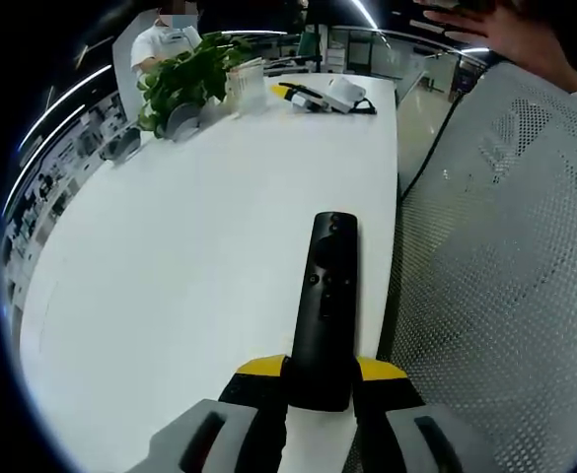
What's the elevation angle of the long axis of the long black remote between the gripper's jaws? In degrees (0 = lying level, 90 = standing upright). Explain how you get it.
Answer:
Ends: lower (316, 410); upper (336, 212)
Axis, upper to lower (right, down, forward): [-0.19, 0.79, -0.58]
Up: [-0.14, -0.63, -0.76]
Result: 1 degree
